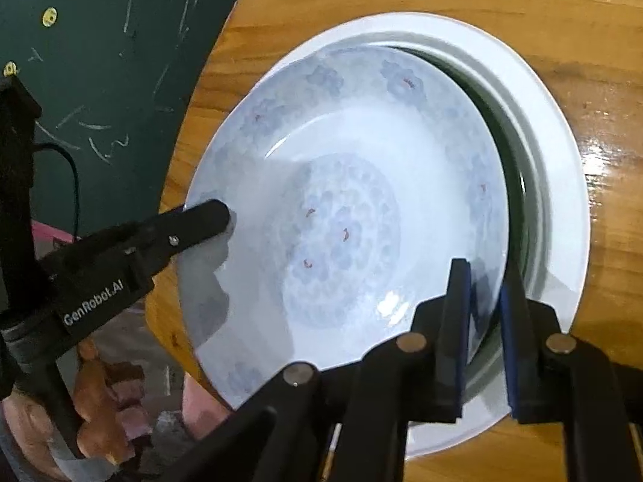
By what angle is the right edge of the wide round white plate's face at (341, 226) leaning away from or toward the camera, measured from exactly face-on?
Toward the camera by 34 degrees
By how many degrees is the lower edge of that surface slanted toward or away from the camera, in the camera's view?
Toward the camera by 5 degrees
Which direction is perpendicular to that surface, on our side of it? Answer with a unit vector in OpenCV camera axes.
[-0.60, -0.04, -0.80]
